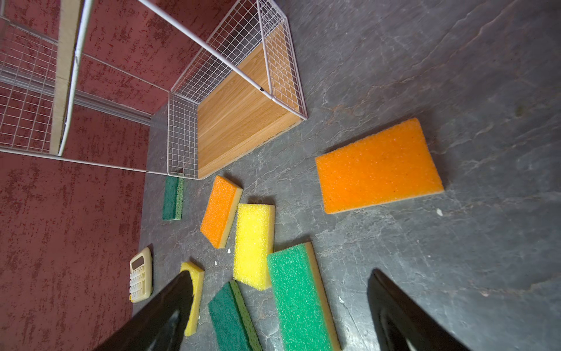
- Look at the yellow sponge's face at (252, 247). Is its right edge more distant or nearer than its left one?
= nearer
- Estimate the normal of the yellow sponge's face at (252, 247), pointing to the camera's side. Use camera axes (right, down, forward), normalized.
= x=-0.62, y=-0.14, z=-0.77
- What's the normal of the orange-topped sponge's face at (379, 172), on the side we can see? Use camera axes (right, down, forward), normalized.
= x=-0.63, y=-0.12, z=-0.77
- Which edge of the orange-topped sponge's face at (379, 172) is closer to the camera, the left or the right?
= right
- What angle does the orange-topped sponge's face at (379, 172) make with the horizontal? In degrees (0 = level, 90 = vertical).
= 1°
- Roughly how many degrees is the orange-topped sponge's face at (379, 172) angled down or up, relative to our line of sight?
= 8° up
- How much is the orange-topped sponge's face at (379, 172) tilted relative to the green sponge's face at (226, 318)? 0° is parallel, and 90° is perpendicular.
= 2°
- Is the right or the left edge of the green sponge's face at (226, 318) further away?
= left
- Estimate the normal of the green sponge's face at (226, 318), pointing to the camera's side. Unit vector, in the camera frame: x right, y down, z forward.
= x=-0.63, y=-0.16, z=-0.76
